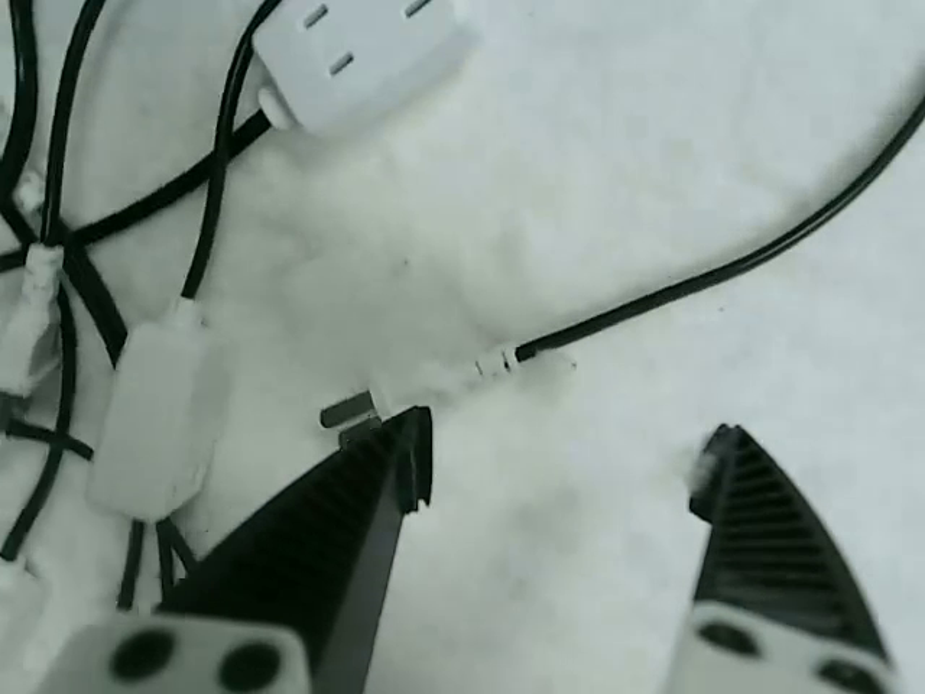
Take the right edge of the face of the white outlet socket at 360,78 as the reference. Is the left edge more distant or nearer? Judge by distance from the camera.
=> More distant
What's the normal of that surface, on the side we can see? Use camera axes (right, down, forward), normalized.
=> (-0.19, 0.28, -0.94)
